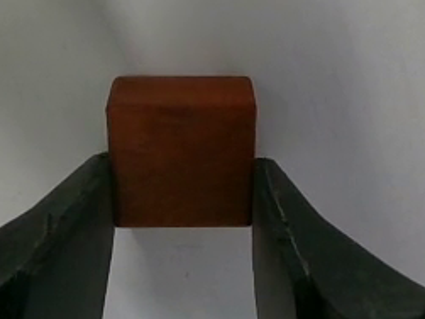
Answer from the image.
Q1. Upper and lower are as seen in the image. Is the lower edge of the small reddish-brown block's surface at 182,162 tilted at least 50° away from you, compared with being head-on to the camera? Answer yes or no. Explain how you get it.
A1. Normal (right, down, forward): [0.03, 0.49, -0.87]
Result: no

